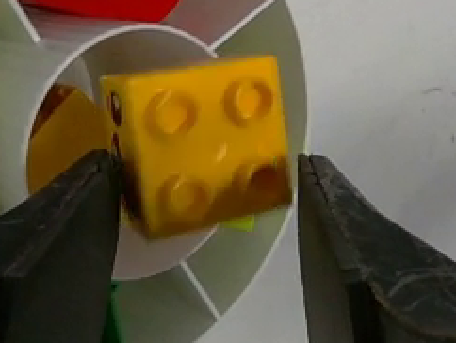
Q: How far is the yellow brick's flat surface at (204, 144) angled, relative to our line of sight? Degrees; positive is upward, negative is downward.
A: -6
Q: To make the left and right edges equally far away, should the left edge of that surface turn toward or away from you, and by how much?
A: turn it 17° away from me
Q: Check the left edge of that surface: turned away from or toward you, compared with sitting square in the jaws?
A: toward
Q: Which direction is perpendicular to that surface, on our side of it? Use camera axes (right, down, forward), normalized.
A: (0.32, 0.13, -0.94)
